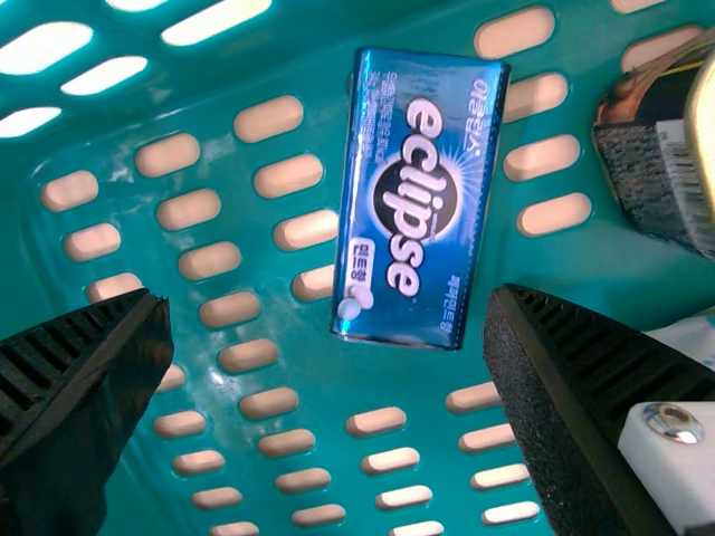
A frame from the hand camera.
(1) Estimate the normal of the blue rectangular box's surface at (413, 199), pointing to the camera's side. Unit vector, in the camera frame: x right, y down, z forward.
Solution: [-0.06, 0.24, -0.97]
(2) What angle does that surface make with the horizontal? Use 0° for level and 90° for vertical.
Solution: 2°.
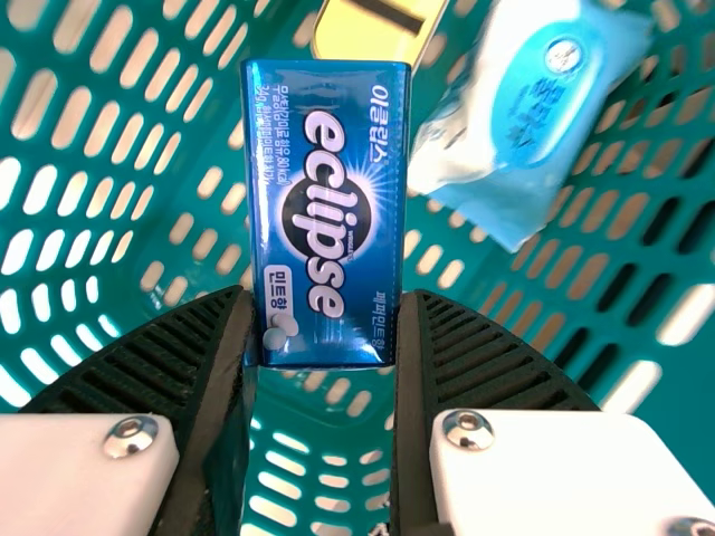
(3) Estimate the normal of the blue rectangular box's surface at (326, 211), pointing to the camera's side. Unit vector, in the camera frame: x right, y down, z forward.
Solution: [0.06, 0.26, -0.96]
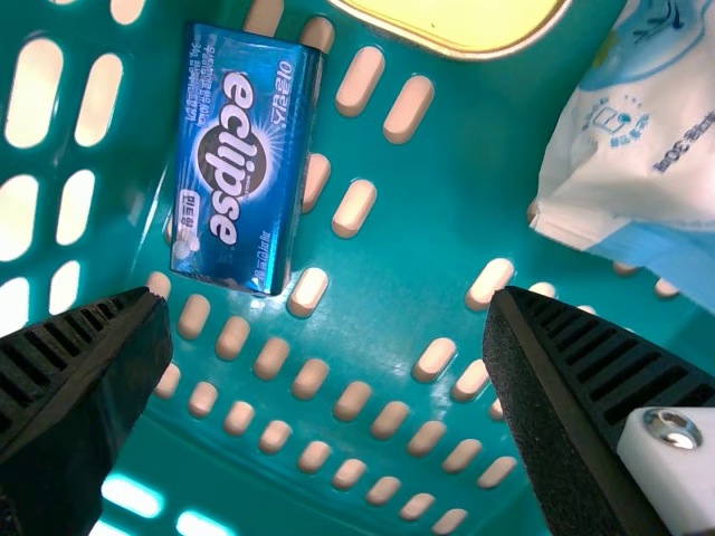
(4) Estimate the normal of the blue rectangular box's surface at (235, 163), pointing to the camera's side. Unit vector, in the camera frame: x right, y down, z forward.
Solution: [-0.13, 0.33, -0.94]
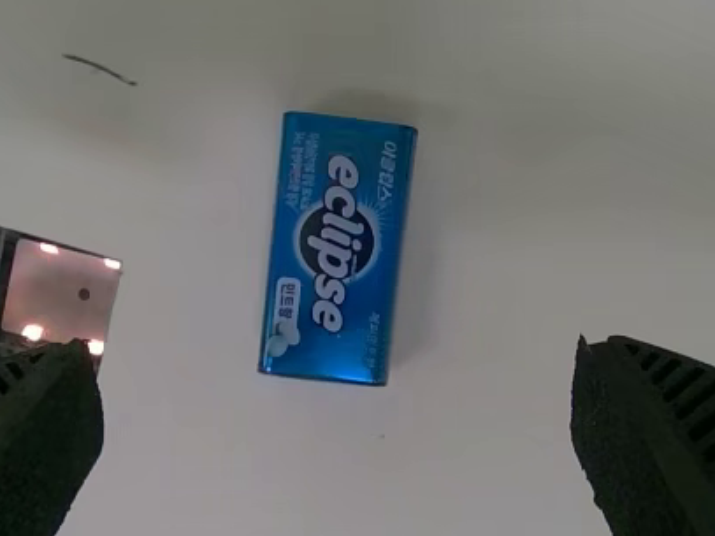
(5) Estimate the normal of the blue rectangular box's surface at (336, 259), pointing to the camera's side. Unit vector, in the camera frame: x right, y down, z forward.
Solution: [0.00, -0.02, -1.00]
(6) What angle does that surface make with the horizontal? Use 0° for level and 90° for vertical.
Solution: 5°.
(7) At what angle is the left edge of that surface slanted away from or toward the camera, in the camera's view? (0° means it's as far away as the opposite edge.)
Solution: 2° away.
